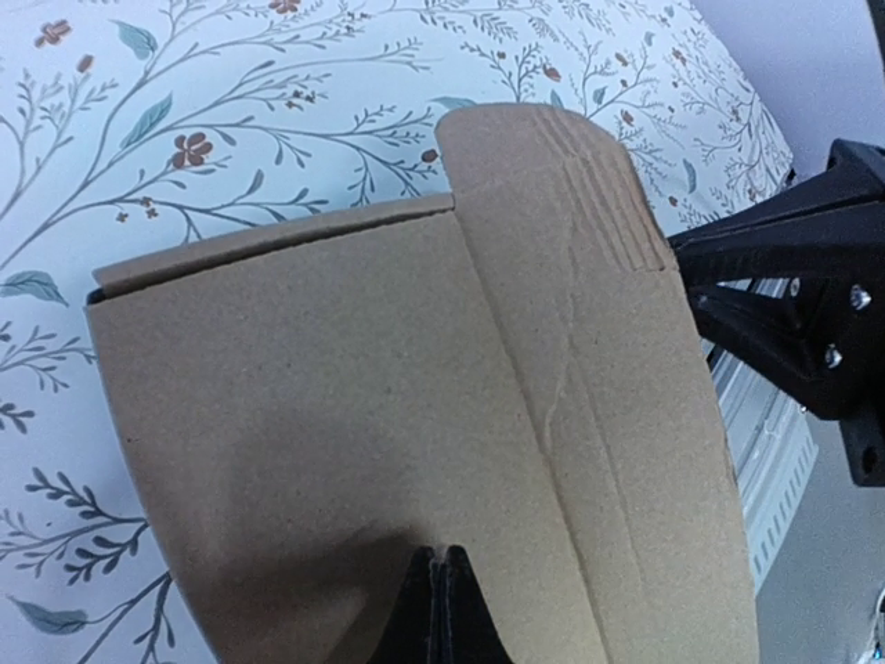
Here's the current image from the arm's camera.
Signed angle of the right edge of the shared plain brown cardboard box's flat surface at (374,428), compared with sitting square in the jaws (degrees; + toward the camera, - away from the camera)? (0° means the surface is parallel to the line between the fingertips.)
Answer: -22
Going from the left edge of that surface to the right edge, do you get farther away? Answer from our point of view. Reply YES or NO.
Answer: YES
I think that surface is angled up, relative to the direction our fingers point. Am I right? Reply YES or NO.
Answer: YES
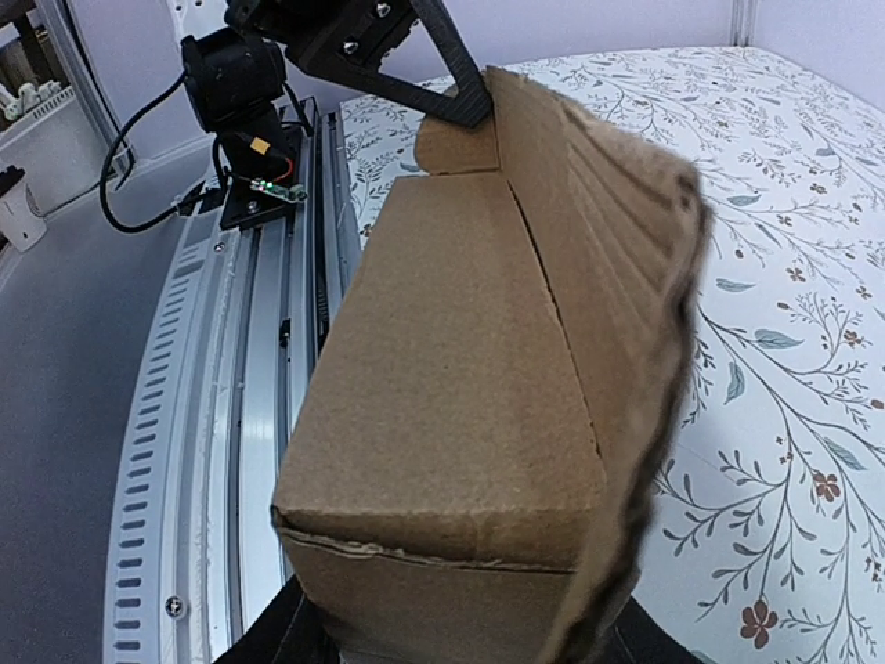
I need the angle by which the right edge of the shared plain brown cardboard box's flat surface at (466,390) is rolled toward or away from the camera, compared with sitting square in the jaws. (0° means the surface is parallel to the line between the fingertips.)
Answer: toward the camera by 2 degrees
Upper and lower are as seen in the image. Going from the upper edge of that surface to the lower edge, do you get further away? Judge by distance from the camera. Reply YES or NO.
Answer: NO
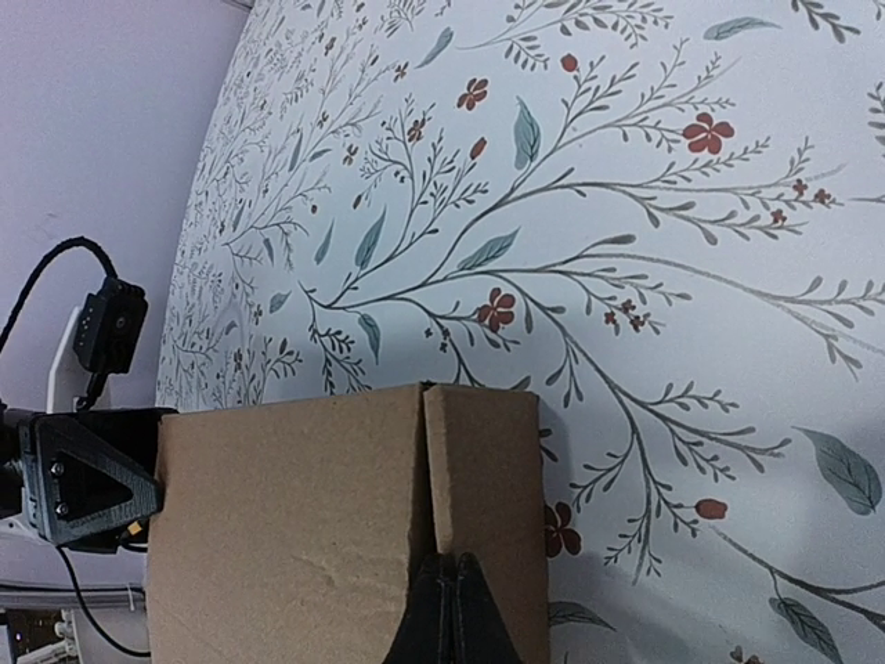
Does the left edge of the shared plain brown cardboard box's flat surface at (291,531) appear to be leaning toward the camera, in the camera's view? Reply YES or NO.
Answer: NO
